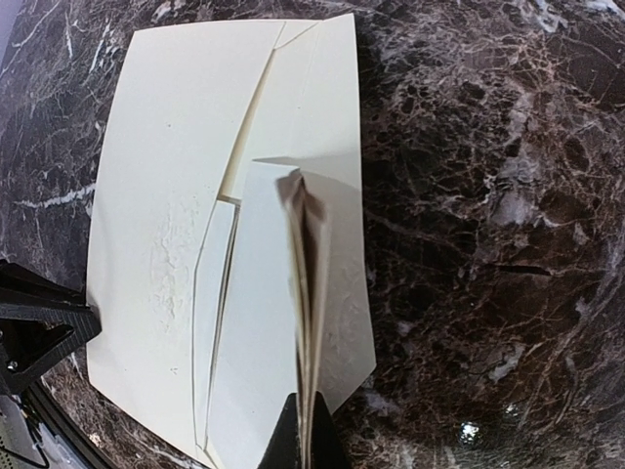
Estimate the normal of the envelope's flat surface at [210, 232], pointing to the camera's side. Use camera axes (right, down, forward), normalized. (-0.42, 0.02, -0.91)
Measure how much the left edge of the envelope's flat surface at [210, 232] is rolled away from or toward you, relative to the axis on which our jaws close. 26° away
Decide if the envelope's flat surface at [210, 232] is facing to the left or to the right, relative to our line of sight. left
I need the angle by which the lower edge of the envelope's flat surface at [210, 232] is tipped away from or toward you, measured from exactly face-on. 1° away
